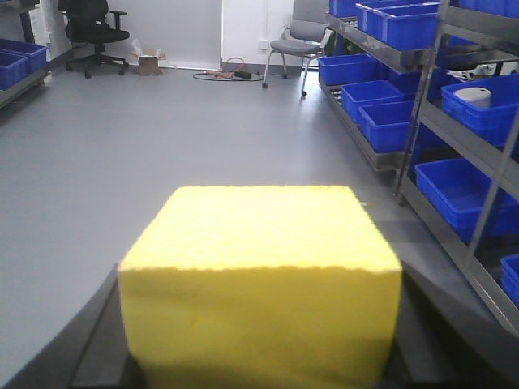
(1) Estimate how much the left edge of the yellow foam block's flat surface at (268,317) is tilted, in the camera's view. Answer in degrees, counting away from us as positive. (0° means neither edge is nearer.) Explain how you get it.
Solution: Normal (right, down, forward): (0.03, 0.41, -0.91)
Result: -4
